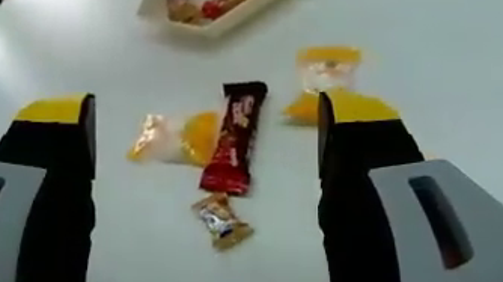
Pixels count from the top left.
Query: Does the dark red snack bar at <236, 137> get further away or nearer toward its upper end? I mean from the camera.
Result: Further away
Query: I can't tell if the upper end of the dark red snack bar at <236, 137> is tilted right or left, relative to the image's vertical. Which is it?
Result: Right
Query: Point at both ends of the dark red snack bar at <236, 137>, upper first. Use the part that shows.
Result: <248, 80> and <222, 193>
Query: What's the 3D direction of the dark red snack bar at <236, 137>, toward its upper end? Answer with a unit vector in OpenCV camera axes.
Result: x=0.16, y=-0.92, z=0.37
